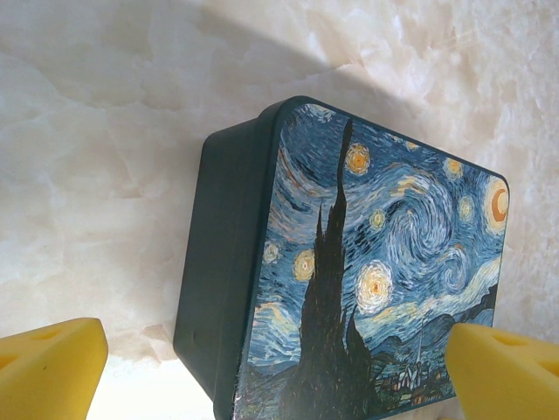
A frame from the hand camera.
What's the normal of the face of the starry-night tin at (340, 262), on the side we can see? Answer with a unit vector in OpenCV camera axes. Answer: (0.55, 0.06, -0.84)
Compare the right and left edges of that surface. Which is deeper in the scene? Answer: the right edge
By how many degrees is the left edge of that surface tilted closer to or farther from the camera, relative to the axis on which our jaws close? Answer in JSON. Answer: {"direction": "closer", "degrees": 33}
